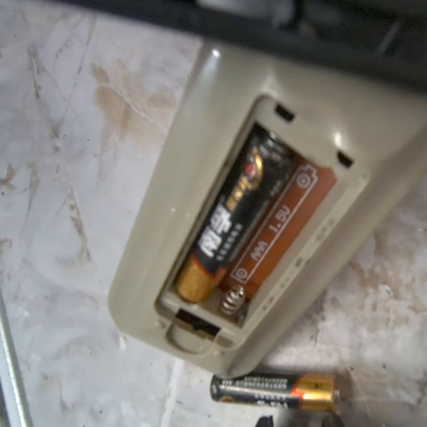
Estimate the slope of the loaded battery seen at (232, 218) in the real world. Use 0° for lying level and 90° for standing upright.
19°
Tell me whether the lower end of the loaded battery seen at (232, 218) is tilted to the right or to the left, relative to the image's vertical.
To the left
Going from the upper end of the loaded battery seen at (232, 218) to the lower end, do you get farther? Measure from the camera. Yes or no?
Yes
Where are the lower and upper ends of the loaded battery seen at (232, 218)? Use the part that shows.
(186, 300) and (277, 136)
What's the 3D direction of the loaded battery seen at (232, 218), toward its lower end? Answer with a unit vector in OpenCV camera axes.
[-0.42, 0.78, 0.47]
